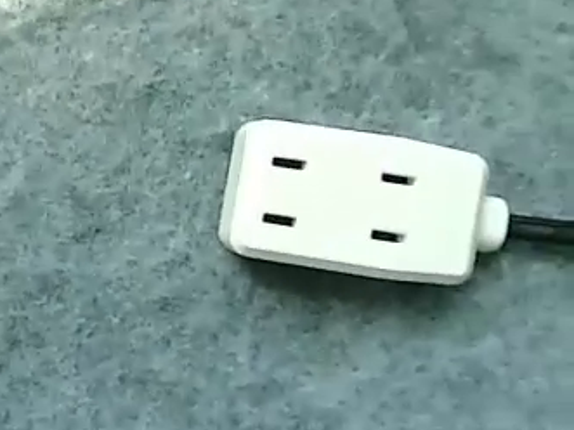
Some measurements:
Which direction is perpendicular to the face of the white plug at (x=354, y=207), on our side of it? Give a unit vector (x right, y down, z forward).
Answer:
(0.18, 0.02, -0.98)
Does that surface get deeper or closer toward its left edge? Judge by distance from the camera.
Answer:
closer
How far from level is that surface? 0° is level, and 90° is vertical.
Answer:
1°
